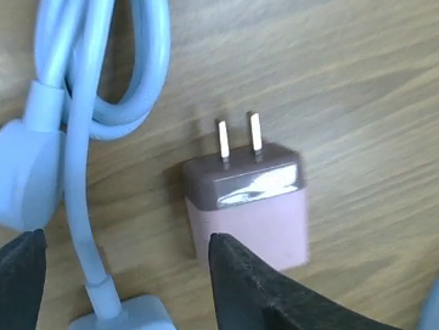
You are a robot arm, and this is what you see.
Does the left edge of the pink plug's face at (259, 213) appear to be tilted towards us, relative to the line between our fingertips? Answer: yes
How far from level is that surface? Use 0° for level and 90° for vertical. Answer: 2 degrees
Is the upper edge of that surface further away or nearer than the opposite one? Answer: nearer
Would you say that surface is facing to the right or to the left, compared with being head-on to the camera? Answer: right
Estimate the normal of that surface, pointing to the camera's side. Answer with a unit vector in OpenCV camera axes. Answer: [0.34, 0.24, -0.91]
